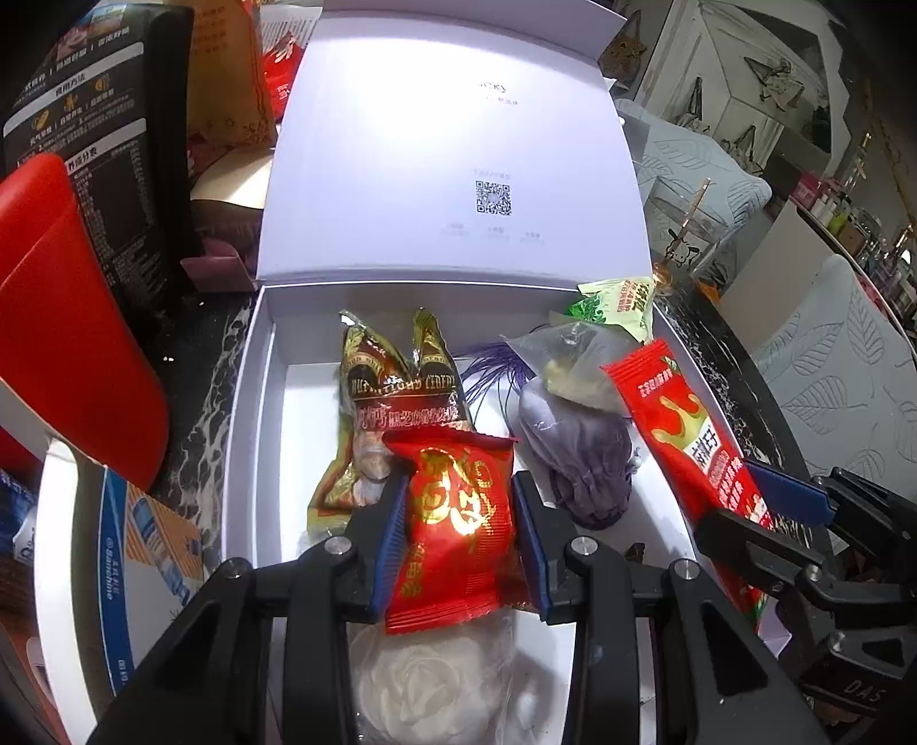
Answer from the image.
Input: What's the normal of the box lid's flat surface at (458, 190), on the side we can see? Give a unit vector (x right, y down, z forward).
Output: [0.28, 0.00, -0.96]
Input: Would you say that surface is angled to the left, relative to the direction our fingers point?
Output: Nope.
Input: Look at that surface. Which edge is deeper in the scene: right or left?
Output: Right.
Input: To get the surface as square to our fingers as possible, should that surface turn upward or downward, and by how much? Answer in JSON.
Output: {"turn": "down", "degrees": 13}
